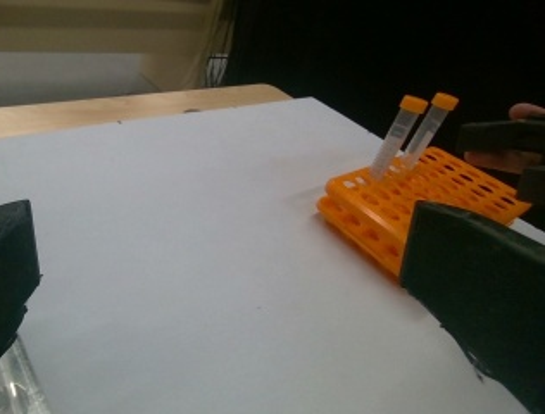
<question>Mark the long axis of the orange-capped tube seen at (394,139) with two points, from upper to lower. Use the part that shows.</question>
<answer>(417,97) and (373,178)</answer>
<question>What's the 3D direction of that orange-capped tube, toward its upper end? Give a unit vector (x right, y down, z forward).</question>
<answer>(0.34, -0.85, -0.41)</answer>
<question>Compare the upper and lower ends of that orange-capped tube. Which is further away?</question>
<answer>Lower.</answer>
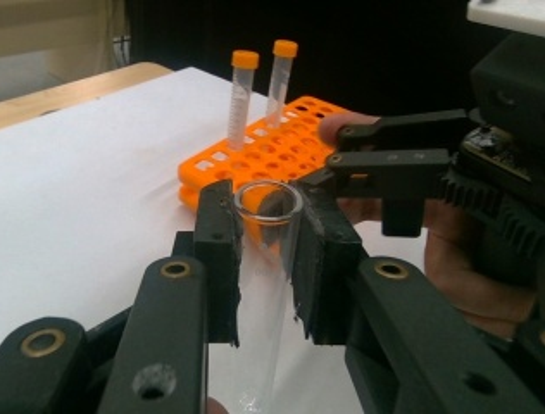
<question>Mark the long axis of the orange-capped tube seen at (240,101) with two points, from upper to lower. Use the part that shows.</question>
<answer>(246,50) and (234,149)</answer>
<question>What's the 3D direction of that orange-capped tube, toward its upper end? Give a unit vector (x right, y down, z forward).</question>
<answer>(0.17, -0.86, -0.48)</answer>
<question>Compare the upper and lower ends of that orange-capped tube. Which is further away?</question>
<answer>Lower.</answer>
